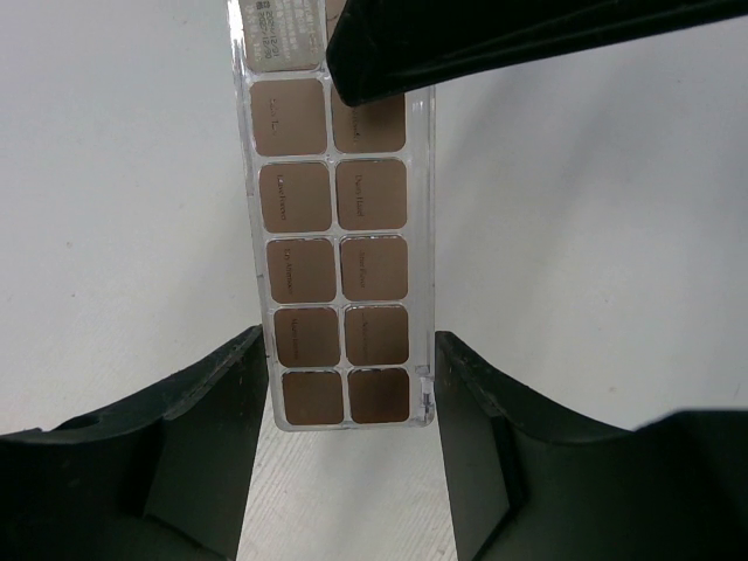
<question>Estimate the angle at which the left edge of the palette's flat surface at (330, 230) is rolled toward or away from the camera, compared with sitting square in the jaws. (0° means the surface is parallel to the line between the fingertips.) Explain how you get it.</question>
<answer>Normal (right, down, forward): [0.01, 0.30, -0.95]
Line between the fingertips: [1.00, 0.00, 0.01]
Result: 0°</answer>
